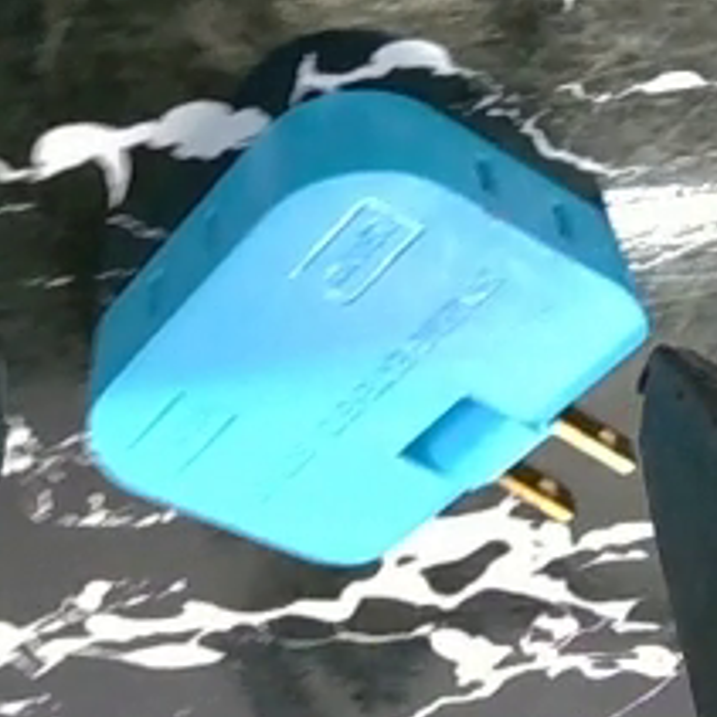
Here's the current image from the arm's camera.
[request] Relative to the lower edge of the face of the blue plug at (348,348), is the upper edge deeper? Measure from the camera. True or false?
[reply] False
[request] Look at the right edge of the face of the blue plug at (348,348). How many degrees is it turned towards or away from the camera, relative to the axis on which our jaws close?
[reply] 4° away
